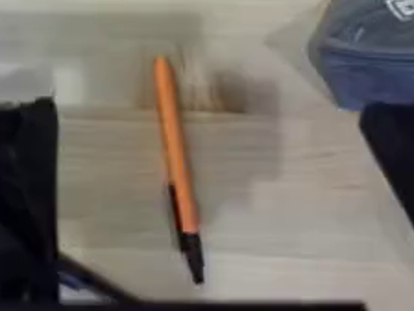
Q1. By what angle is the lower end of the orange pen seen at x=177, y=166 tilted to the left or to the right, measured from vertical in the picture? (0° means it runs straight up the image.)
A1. 9 degrees right

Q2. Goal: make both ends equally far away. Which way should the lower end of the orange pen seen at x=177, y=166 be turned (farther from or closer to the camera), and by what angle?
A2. turn it 8 degrees closer to the camera

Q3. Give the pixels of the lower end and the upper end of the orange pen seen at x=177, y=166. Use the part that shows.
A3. x=195, y=283 and x=160, y=56

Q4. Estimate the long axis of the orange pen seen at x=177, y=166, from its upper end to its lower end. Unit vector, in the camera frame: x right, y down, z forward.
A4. x=0.14, y=0.98, z=0.12

